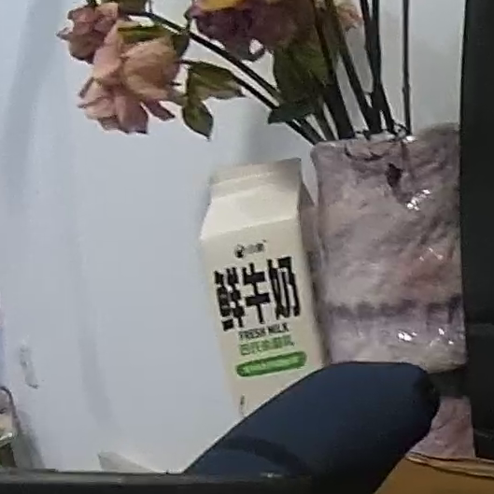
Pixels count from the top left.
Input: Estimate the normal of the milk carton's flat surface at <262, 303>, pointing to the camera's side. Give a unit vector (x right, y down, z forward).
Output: x=-0.28, y=0.10, z=-0.95
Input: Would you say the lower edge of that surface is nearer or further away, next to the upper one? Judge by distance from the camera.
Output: further away
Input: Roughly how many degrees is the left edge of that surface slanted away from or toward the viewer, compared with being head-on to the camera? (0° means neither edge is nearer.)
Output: 15° away
